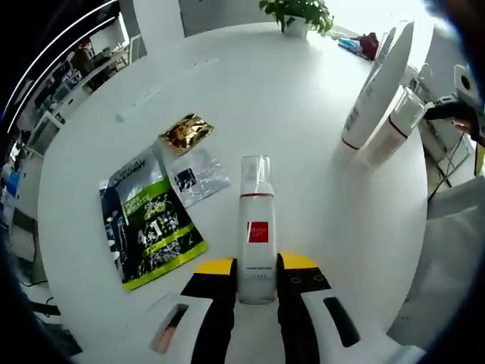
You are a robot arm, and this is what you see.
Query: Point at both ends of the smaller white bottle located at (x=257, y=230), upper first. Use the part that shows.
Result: (x=255, y=155) and (x=257, y=304)
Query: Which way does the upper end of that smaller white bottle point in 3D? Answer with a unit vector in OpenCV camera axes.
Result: [0.02, -0.88, 0.48]
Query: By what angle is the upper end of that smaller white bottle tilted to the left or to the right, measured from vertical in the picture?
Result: 0°
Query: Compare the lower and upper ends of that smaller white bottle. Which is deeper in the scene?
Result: Upper
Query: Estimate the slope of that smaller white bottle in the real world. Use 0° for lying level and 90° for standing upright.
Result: 2°
